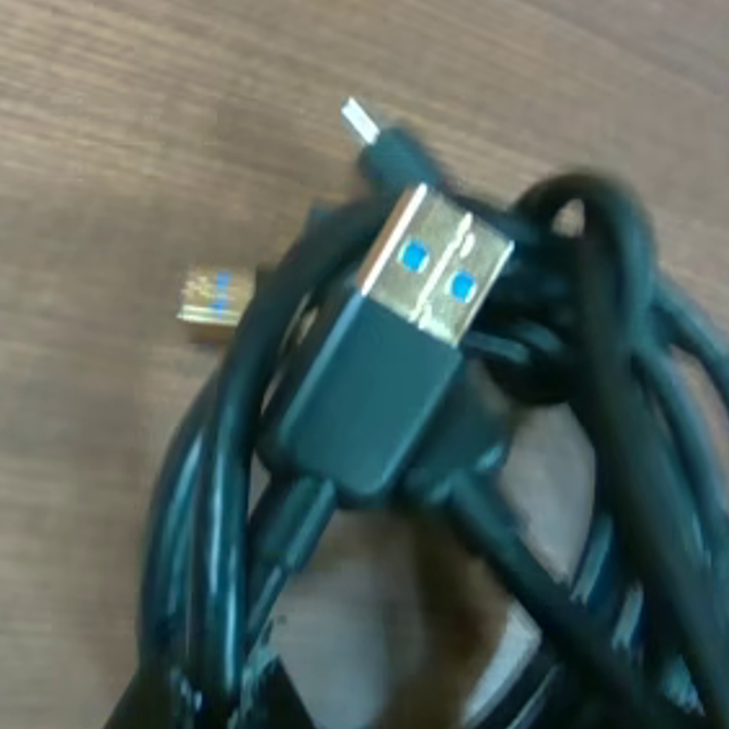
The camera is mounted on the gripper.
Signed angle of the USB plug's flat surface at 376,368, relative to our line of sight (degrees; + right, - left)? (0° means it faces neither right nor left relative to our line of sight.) 21
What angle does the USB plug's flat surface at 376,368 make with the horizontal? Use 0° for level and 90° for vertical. 15 degrees
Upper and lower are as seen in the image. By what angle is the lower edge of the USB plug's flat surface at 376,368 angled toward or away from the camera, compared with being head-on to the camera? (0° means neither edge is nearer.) toward the camera by 5 degrees
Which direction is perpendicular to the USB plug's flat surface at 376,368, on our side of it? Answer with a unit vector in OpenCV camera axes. [0.34, -0.08, -0.94]
